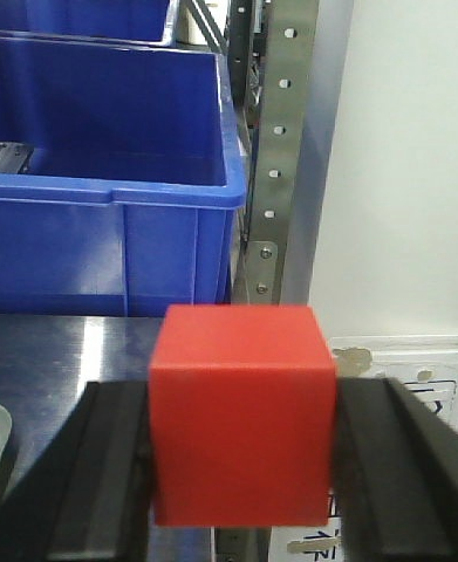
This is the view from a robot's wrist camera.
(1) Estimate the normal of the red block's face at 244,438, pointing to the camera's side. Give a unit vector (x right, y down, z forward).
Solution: [0.09, 0.45, -0.89]
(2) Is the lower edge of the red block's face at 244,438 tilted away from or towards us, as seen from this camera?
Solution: Away from us
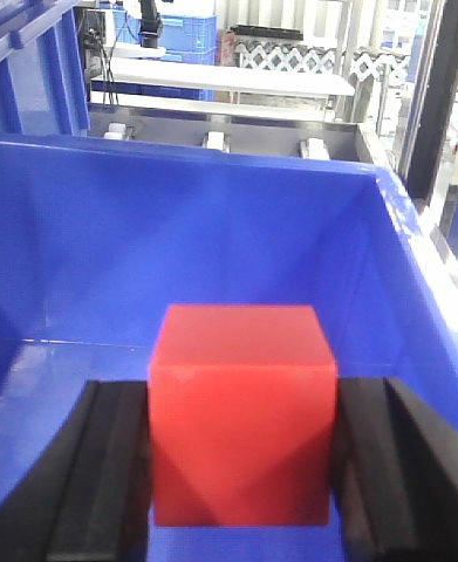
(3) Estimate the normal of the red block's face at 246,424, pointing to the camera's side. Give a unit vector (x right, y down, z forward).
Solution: [0.02, 0.32, -0.95]
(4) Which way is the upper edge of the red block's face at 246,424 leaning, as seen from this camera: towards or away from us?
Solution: Towards us
